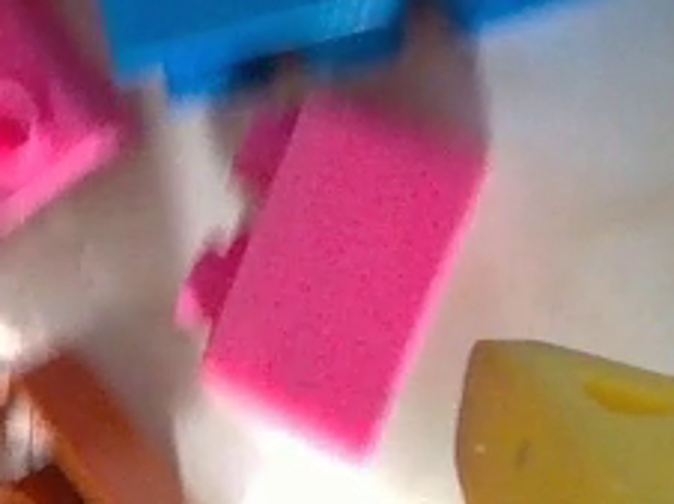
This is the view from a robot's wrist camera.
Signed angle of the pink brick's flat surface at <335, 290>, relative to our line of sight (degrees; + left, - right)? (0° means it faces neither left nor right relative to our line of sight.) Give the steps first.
Normal (right, down, forward): [-0.10, 0.09, -0.99]
Result: 6
